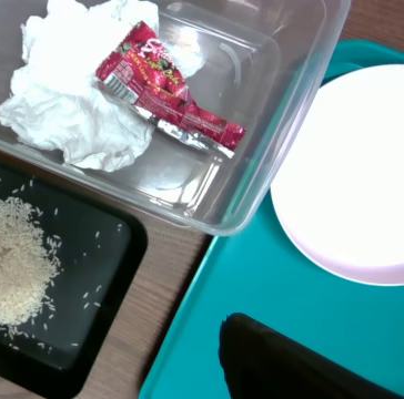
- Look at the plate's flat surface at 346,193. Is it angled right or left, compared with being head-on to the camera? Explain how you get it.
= Normal (right, down, forward): [0.29, 0.04, -0.96]
Result: Right.
